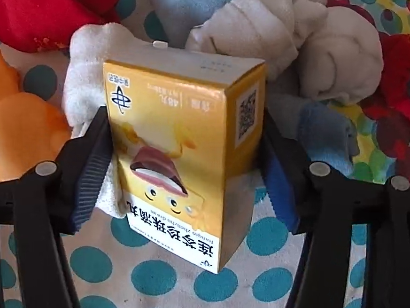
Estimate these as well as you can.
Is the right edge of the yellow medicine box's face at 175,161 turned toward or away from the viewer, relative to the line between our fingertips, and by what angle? toward the viewer by 32°
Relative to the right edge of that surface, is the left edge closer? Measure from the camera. no
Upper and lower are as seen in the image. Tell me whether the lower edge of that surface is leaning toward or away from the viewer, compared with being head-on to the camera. away from the viewer
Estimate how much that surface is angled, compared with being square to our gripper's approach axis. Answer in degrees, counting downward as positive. -5
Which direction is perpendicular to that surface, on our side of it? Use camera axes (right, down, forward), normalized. (-0.46, 0.48, -0.75)
